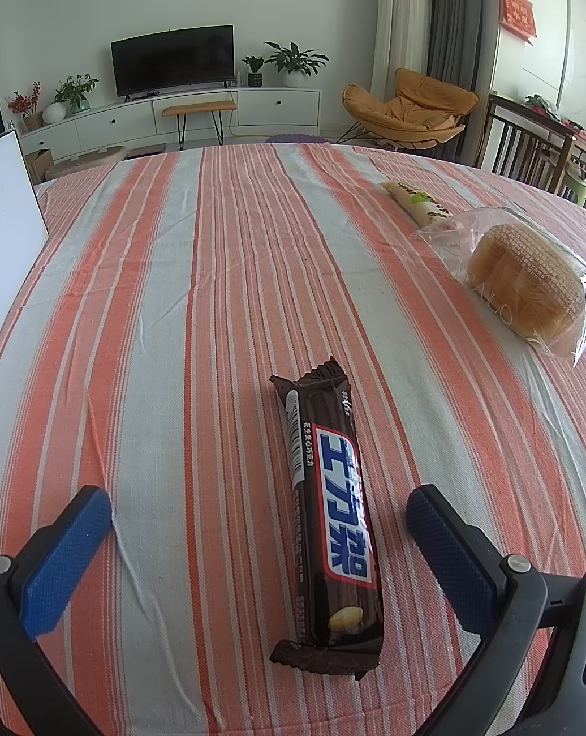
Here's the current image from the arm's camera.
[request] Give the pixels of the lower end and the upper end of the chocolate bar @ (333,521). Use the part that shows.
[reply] (343,680) and (312,360)
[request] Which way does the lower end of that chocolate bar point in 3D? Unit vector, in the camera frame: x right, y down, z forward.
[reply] [0.08, 0.79, -0.61]
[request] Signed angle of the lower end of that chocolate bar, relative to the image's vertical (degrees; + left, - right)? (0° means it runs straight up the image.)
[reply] -5
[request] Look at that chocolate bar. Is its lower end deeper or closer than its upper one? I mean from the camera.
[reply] Closer
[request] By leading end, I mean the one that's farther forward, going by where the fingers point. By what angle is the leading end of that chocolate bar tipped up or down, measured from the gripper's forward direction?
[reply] Up by 40°
